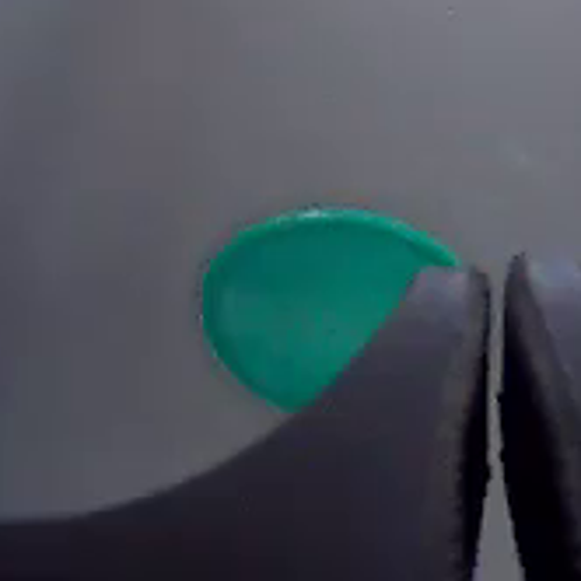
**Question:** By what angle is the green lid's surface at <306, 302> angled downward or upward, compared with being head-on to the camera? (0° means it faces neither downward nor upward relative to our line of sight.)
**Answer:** Up by 27°

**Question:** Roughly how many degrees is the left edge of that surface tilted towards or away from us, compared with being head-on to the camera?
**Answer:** Away by 5°

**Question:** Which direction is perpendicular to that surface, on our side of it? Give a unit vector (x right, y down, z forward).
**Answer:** x=-0.08, y=-0.47, z=-0.88

